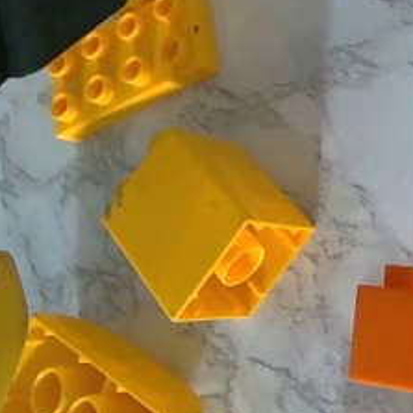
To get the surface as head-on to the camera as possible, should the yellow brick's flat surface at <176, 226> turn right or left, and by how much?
Turn it right by 41°.
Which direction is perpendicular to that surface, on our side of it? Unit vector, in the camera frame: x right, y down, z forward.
x=-0.63, y=-0.10, z=-0.77
